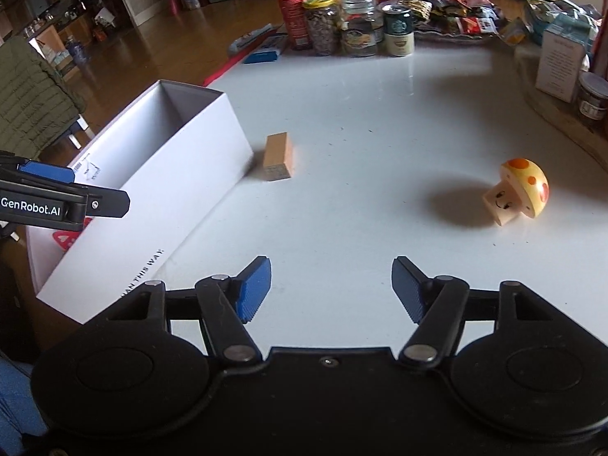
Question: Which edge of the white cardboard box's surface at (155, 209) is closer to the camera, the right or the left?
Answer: the left edge

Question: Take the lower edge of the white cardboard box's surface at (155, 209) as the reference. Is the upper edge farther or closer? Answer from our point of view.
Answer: closer

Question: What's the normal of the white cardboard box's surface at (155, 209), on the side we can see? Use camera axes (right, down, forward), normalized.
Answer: x=0.76, y=0.40, z=-0.51

